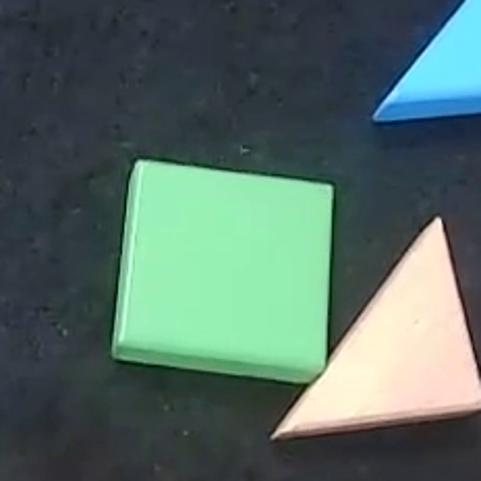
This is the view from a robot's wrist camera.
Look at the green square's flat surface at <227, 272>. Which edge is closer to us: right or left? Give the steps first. Normal (right, down, forward): x=0.24, y=-0.37, z=-0.90
Result: The left edge
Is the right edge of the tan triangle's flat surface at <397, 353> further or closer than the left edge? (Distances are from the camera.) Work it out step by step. Normal (right, down, forward): x=0.19, y=-0.39, z=-0.90
Result: Further
